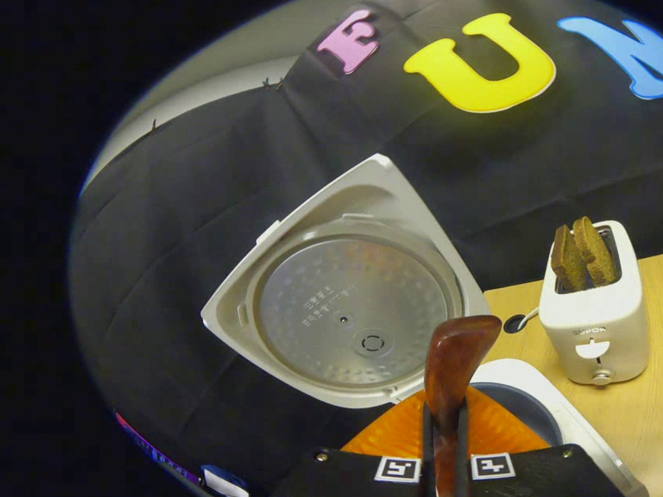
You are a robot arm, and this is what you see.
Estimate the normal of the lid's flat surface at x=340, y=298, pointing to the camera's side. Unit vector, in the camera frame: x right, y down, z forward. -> [-0.11, 0.29, -0.95]
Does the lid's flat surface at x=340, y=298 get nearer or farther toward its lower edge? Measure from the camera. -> farther
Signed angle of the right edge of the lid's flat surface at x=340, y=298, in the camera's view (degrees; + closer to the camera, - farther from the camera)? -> 4
